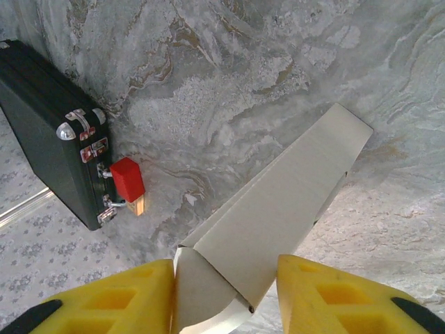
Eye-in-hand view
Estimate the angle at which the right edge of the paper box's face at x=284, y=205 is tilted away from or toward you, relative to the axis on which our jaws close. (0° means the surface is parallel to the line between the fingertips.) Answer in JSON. {"direction": "away", "degrees": 19}
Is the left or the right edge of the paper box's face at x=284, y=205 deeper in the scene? Right.
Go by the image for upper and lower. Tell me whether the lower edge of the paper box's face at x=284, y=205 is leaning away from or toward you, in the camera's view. Toward.
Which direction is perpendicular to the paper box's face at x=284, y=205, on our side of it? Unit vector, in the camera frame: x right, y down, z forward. x=0.30, y=-0.50, z=-0.81
